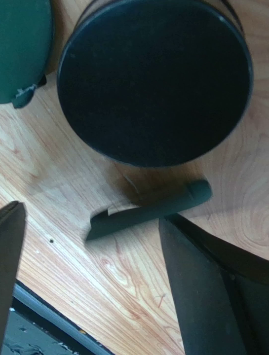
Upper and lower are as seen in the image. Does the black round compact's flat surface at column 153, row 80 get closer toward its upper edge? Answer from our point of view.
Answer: Yes
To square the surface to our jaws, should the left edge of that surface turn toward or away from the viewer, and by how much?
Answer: Turn it 9° toward the viewer
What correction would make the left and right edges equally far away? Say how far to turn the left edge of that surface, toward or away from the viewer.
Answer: Turn it 1° toward the viewer
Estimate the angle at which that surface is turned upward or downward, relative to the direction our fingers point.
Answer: 8° upward
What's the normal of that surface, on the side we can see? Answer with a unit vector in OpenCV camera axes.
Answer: [-0.07, 0.67, -0.74]
